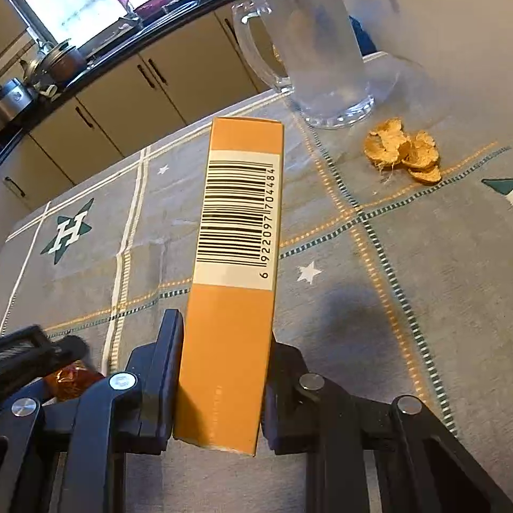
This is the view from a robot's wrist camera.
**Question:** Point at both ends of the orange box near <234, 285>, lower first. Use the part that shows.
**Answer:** <213, 450> and <249, 118>

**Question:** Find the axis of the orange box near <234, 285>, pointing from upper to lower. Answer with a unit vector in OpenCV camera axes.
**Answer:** [-0.09, 0.97, -0.21]

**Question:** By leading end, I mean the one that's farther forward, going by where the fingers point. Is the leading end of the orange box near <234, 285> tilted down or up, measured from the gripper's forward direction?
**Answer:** up

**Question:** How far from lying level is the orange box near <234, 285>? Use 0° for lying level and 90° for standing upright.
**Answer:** 22 degrees

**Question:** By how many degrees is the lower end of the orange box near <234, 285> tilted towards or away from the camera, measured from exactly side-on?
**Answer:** towards by 9 degrees

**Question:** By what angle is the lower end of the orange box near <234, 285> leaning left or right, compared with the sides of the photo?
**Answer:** left by 6 degrees

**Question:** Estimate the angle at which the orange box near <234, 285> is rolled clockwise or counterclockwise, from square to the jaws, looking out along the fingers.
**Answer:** clockwise by 8 degrees

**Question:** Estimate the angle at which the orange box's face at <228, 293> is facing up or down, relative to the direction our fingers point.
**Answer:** up by 31 degrees

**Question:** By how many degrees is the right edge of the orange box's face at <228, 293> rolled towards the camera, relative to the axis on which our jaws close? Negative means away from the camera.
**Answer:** 8

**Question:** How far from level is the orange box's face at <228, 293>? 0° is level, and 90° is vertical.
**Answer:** 33 degrees

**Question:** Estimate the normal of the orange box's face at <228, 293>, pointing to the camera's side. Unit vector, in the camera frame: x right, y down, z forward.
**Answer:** [0.00, -0.21, -0.98]

